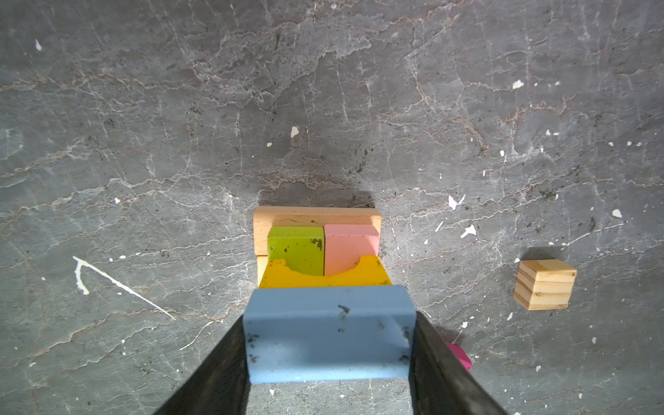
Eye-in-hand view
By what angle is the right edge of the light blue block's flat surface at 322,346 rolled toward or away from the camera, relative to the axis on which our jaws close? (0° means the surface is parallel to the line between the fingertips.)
2° away from the camera
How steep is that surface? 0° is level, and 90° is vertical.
2°
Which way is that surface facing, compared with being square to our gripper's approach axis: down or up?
Up
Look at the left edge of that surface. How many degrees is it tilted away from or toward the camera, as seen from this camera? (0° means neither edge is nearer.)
2° toward the camera
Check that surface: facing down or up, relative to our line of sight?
Down
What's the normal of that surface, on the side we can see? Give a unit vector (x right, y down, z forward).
(0.05, 0.27, -0.96)
